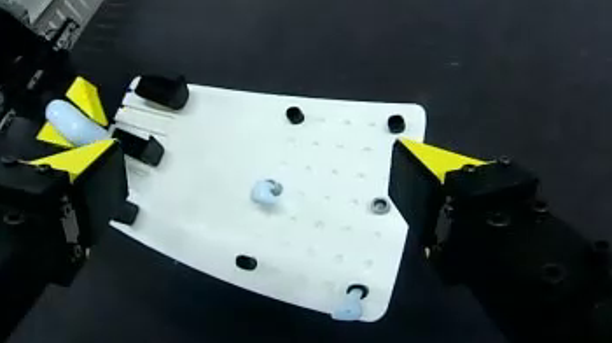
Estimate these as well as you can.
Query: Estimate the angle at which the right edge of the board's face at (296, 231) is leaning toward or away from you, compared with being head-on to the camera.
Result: 18° toward
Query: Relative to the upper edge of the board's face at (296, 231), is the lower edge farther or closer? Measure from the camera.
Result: closer
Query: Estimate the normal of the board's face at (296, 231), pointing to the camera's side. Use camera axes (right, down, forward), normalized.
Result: (-0.28, -0.30, -0.91)
